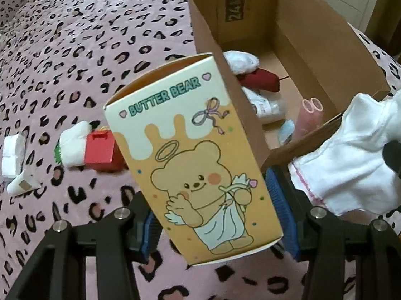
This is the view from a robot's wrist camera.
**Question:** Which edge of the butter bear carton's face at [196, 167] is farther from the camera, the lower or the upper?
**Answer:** The lower edge

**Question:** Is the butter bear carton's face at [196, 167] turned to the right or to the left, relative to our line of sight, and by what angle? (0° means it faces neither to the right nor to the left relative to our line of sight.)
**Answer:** To the left by 5 deg

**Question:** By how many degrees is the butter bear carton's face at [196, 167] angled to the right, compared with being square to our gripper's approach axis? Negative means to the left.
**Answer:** 1

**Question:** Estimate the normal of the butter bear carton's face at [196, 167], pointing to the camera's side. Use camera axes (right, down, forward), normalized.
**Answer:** [-0.06, 0.27, -0.96]

